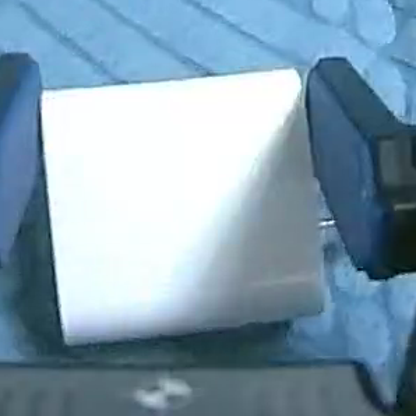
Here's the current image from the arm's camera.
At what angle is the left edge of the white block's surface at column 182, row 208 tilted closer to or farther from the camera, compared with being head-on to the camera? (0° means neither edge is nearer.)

closer by 2 deg

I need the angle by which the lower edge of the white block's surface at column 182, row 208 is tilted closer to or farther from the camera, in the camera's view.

farther by 4 deg

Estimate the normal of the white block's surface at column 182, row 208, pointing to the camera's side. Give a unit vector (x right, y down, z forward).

x=0.06, y=0.06, z=-1.00

